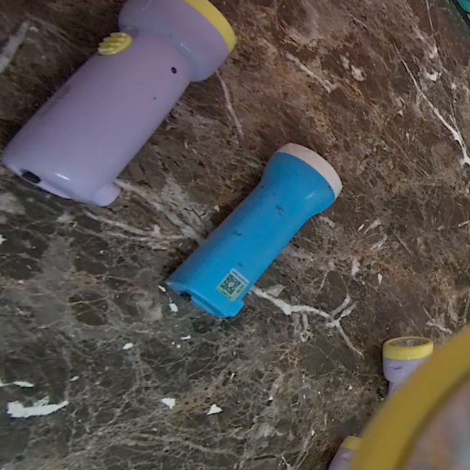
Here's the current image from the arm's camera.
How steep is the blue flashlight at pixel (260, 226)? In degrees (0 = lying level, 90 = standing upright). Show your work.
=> Ends: upper (321, 157); lower (191, 304)
Axis, lower to upper (right, down, forward): (0.59, -0.77, 0.24)
Up: (0.54, -0.02, -0.84)
Result: 8 degrees
